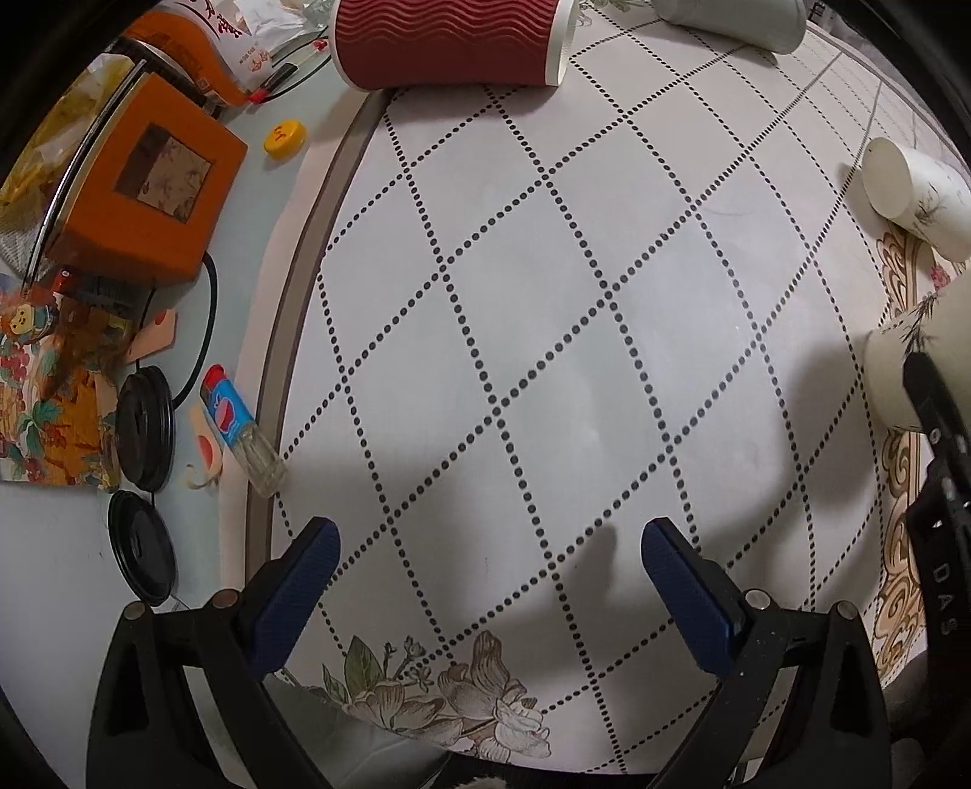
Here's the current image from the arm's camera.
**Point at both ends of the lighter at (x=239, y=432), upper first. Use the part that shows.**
(x=204, y=371) and (x=278, y=489)

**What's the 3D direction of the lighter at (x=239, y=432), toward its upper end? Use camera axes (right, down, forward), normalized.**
(-0.69, -0.71, 0.13)

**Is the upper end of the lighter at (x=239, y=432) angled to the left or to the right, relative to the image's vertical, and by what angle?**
to the left by 32 degrees

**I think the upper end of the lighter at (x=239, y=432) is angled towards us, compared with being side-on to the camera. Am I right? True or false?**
false

